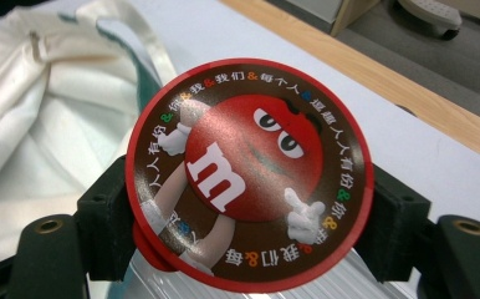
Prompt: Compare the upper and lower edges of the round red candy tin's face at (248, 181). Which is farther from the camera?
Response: Upper

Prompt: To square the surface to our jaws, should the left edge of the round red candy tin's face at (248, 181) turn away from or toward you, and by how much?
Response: 0 degrees

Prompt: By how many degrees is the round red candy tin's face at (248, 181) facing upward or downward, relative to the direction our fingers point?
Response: Up by 38 degrees

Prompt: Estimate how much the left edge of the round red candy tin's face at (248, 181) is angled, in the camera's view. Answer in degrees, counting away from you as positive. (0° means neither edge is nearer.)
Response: -7

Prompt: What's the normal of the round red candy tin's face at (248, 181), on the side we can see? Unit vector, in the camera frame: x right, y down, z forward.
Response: x=0.09, y=-0.34, z=-0.94

